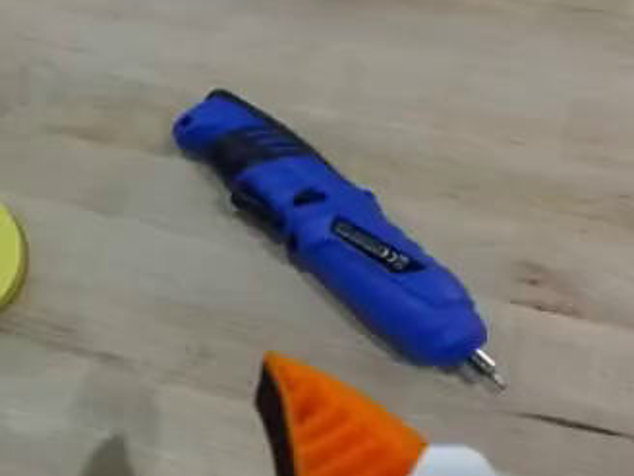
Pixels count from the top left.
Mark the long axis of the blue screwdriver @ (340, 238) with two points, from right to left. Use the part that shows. (501, 389) and (194, 100)
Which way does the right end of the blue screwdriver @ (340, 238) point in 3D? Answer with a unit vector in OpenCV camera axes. [0.70, 0.70, -0.16]
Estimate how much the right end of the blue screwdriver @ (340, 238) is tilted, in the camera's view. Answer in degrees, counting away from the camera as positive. -9
